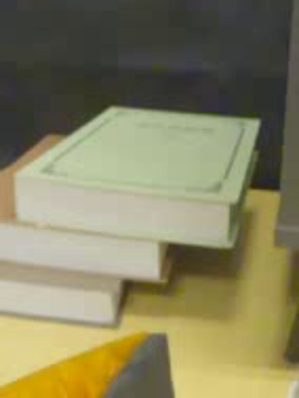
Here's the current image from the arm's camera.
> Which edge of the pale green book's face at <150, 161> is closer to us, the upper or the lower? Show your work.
Normal (right, down, forward): [0.03, -0.92, -0.39]
Result: The lower edge
